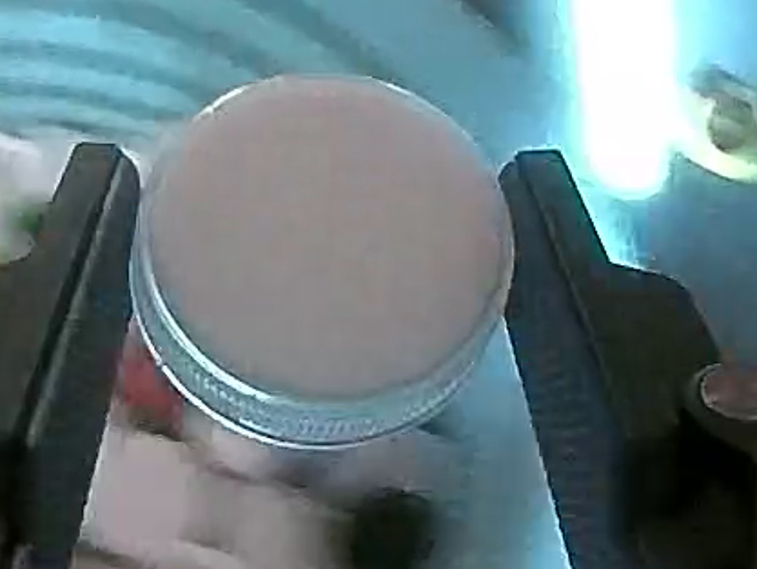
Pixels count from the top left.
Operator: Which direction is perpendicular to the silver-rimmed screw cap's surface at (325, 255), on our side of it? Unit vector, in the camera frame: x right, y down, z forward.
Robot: [0.03, -0.33, -0.94]
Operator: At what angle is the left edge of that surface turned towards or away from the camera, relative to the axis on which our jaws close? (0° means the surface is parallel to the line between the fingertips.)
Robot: Away by 2°
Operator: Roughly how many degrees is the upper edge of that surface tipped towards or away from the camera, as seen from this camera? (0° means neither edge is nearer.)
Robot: Away by 21°
